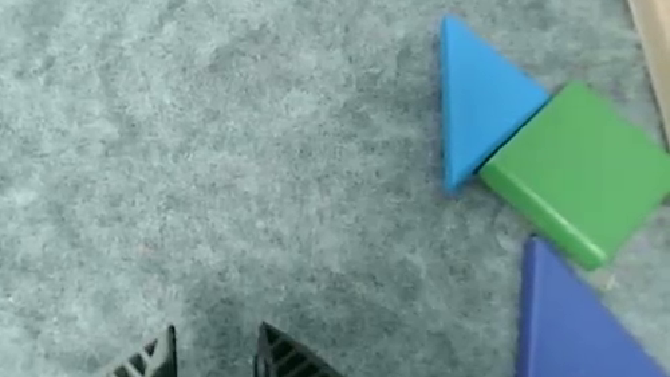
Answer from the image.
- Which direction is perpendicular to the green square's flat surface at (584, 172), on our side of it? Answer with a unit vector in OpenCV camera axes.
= (0.14, -0.40, -0.91)
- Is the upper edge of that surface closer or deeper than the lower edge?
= deeper
